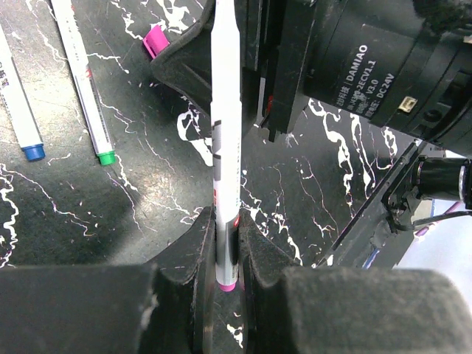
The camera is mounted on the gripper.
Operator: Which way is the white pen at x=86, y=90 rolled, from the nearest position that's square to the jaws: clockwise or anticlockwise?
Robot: Anticlockwise.
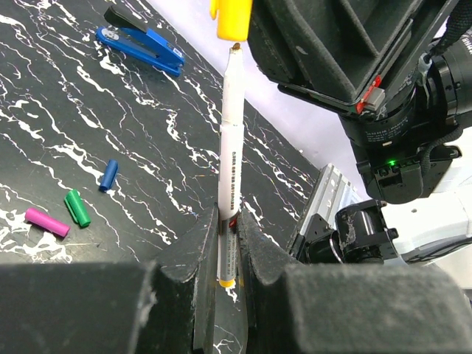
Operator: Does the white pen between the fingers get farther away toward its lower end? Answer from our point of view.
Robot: Yes.
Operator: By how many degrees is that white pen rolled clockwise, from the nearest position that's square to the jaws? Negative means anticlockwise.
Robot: 3
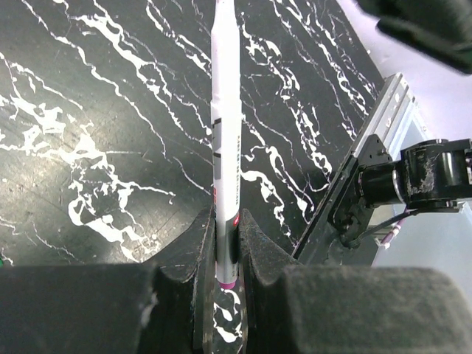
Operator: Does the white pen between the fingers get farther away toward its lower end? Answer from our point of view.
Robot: Yes.
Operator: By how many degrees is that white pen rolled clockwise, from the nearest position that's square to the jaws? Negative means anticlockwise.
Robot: 0
